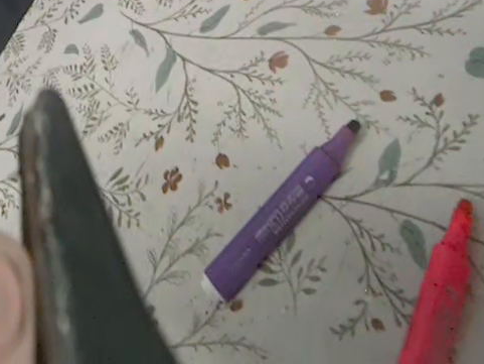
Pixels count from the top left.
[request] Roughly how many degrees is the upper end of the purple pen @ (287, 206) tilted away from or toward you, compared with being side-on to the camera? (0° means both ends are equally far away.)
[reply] Away from me by 3 degrees.
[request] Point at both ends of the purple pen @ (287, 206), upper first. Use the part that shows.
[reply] (360, 123) and (211, 292)
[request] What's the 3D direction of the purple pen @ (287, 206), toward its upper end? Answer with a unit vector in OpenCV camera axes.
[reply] [0.72, -0.69, 0.02]
